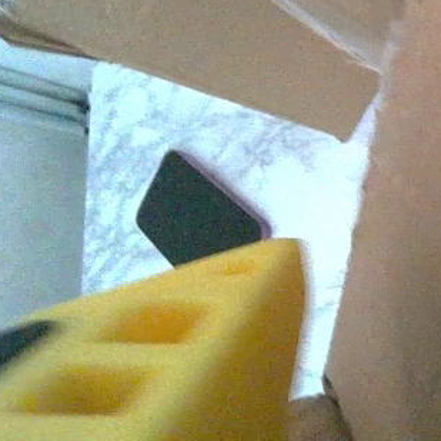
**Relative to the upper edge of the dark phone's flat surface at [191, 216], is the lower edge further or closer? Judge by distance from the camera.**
closer

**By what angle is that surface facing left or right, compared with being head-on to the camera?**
54° left

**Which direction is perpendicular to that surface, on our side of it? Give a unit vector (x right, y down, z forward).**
x=-0.78, y=-0.13, z=-0.61

